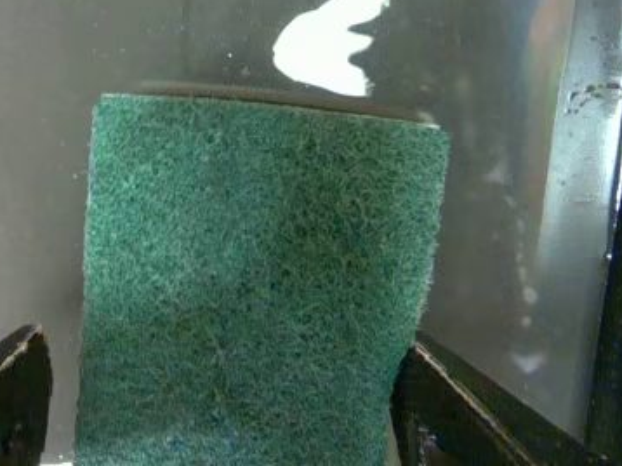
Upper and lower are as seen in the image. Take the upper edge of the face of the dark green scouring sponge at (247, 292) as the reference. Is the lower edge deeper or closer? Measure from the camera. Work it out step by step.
Normal (right, down, forward): (0.08, 0.20, -0.98)
Result: deeper
